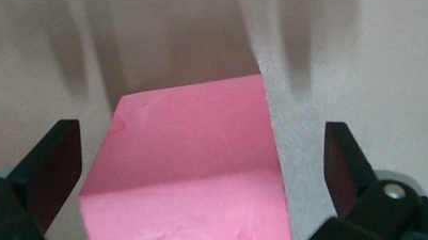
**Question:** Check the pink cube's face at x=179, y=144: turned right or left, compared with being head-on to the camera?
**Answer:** left

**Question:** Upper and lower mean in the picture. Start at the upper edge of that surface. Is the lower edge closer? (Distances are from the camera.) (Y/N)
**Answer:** Y

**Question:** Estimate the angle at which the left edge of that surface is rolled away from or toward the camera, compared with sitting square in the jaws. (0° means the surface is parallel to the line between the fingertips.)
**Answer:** away by 5 degrees

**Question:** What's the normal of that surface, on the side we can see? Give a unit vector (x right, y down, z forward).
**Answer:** [-0.12, -0.84, -0.53]

